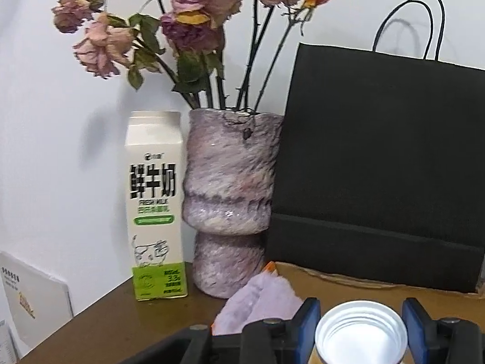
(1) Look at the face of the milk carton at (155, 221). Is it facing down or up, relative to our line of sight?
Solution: down
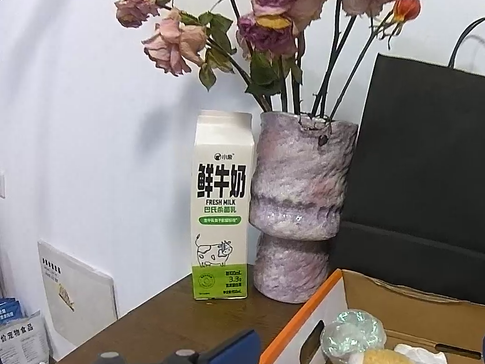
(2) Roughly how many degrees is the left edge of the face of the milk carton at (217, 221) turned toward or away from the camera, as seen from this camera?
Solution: 3° toward
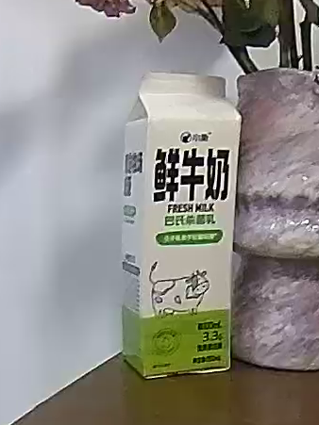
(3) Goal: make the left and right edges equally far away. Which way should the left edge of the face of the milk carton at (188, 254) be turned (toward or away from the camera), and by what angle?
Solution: turn it 18° away from the camera
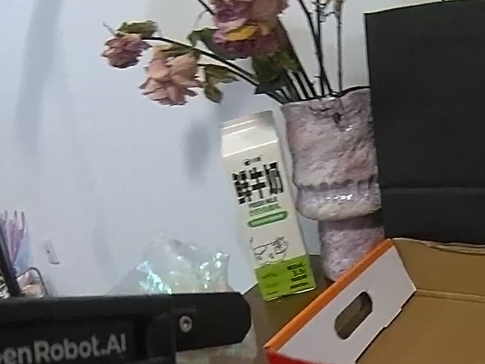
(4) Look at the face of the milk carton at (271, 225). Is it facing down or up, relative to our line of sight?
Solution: down
